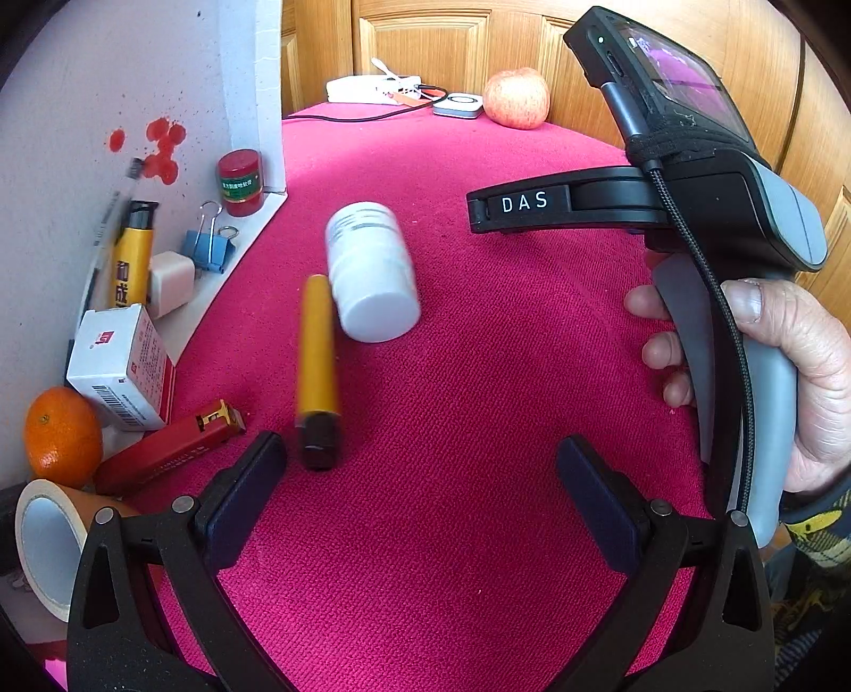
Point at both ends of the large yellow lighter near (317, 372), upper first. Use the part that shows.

(320, 274) and (320, 470)

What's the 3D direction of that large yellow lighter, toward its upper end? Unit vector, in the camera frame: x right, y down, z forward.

x=-0.18, y=-0.79, z=0.58

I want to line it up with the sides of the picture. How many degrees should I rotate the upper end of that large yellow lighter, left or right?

0 degrees.

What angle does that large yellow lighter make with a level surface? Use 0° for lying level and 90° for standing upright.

1 degree.

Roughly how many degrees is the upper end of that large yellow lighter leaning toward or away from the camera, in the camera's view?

37 degrees away from the camera.

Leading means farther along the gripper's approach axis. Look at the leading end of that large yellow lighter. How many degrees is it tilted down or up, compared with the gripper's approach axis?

38 degrees up.

